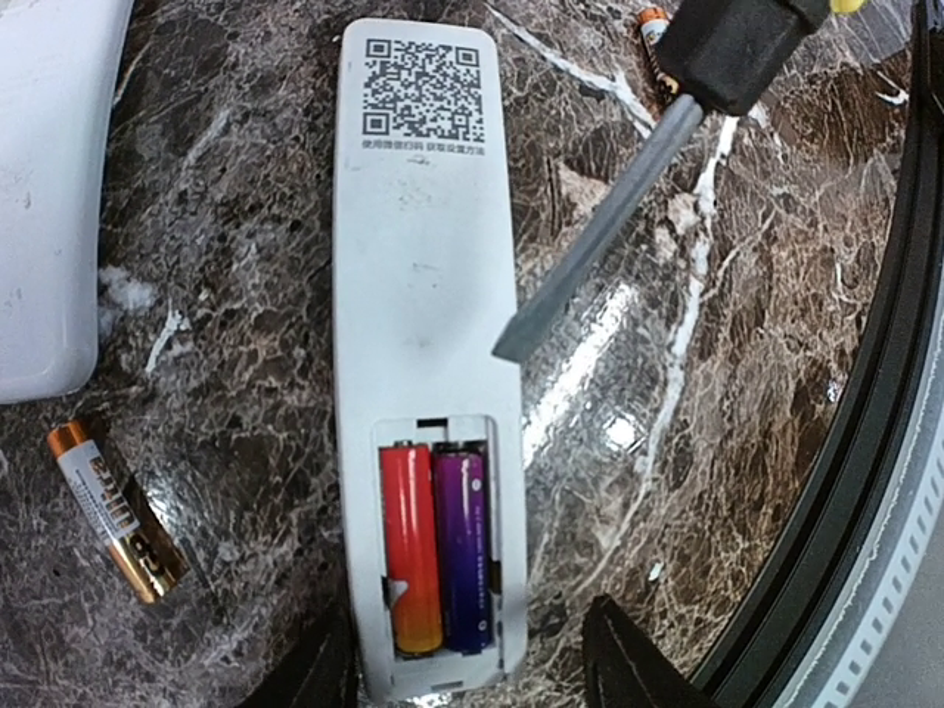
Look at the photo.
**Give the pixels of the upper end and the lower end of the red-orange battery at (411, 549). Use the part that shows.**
(404, 444) and (420, 653)

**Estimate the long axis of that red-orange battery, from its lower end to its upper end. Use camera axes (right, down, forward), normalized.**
x=-0.05, y=-1.00, z=0.03

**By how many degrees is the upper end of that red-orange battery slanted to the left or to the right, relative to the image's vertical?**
4° to the left

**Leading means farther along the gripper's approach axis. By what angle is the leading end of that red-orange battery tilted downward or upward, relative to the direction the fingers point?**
64° upward

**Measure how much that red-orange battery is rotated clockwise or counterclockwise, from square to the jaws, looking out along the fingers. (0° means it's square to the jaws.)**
2° counterclockwise

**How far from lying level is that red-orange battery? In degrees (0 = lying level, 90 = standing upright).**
1°

